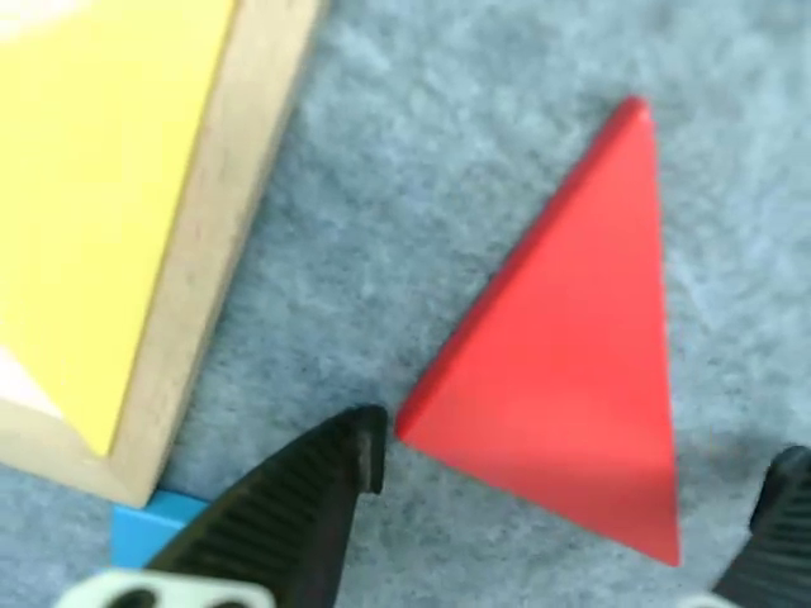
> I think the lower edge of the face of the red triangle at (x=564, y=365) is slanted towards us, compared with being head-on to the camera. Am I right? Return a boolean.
False
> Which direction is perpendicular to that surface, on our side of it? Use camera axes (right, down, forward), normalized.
[-0.06, 0.50, -0.86]
